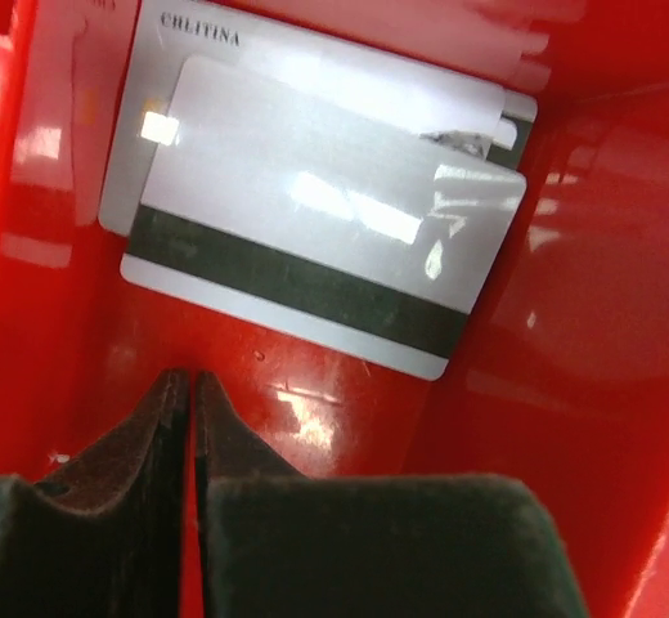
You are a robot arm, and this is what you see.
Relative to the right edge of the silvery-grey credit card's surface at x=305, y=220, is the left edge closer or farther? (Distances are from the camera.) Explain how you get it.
Normal (right, down, forward): x=0.20, y=0.32, z=-0.93
Result: Closer
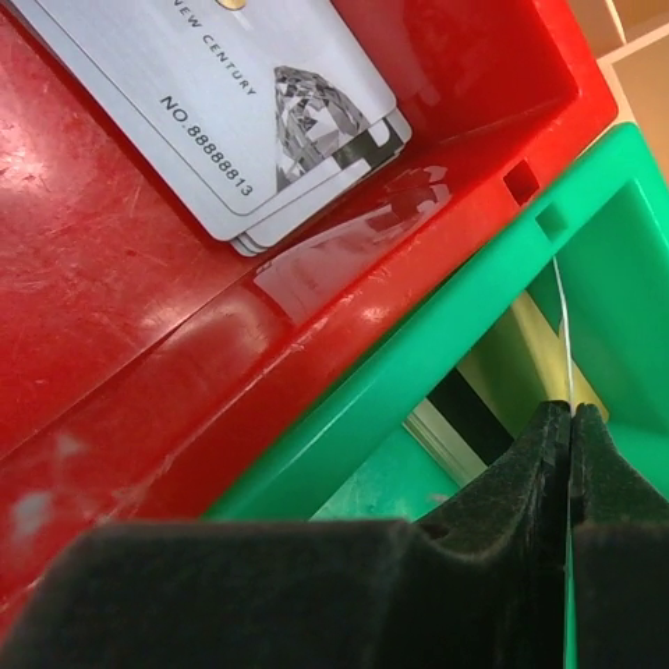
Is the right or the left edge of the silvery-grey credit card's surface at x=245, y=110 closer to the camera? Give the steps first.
Normal (right, down, forward): x=0.32, y=0.06, z=-0.95
Result: The left edge
